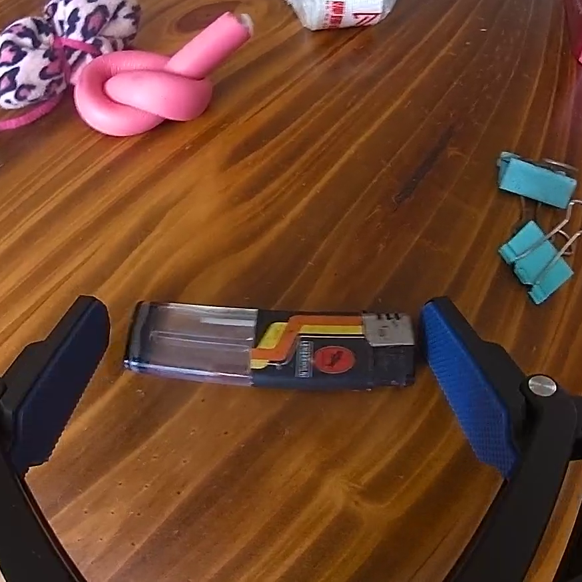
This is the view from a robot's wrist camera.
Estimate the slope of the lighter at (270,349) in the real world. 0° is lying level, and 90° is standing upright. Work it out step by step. Ends: right (414,352); left (127,333)
Axis, left to right (right, down, forward): [1.00, 0.06, -0.01]
Up: [0.01, -0.39, -0.92]
Result: 0 degrees.
